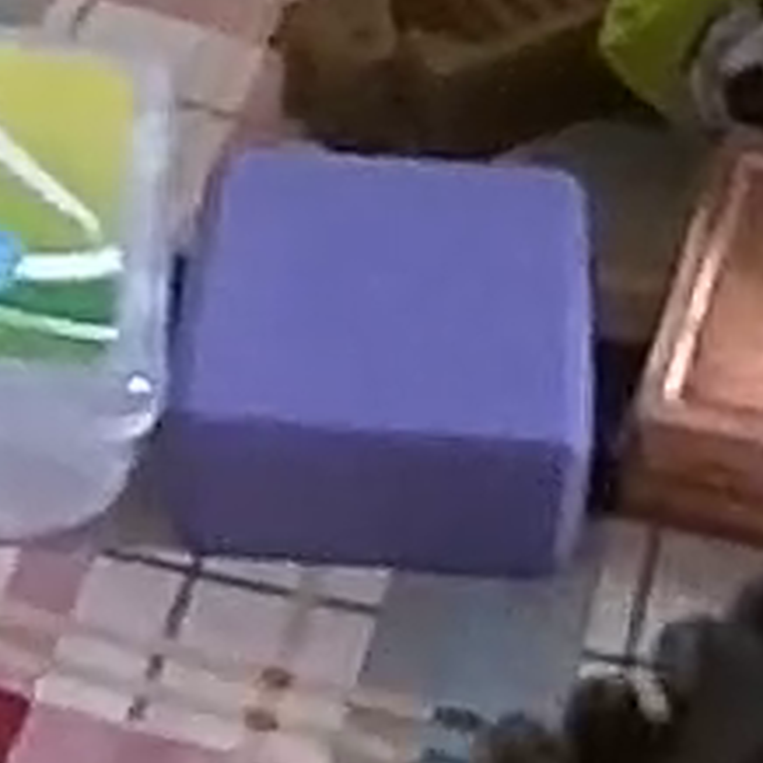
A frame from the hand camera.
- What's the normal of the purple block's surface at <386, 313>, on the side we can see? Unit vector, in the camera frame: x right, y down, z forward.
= x=0.03, y=-0.69, z=-0.72
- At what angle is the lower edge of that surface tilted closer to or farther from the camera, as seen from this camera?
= 46 deg closer.
